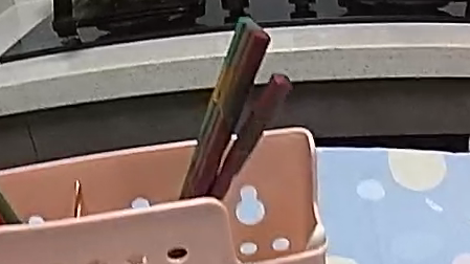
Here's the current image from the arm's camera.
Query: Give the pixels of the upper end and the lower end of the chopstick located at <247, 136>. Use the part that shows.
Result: <282, 74> and <213, 198>
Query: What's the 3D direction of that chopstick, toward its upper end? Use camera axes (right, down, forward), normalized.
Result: x=0.38, y=-0.71, z=-0.59
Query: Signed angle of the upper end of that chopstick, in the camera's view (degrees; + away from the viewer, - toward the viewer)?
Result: -36
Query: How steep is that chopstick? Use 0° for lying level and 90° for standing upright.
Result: 59°.
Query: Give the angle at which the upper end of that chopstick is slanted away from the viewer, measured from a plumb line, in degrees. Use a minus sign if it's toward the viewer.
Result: -16
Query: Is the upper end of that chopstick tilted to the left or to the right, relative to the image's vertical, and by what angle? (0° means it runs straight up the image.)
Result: 29° right.
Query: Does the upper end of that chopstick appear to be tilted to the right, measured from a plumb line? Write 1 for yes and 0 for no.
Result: 1
